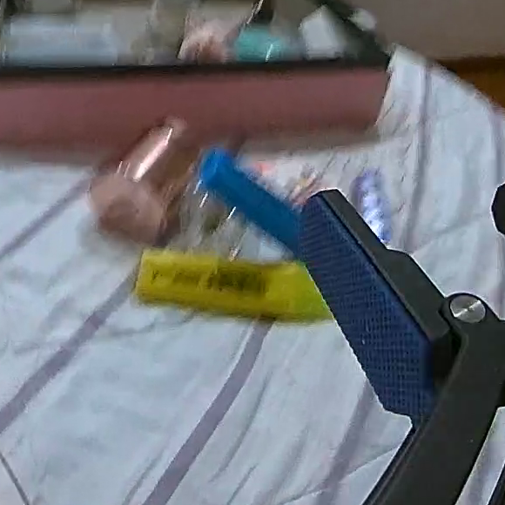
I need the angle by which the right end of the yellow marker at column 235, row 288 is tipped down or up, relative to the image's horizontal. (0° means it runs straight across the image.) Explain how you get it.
Ends: right column 332, row 300; left column 138, row 271
Result: 8° down
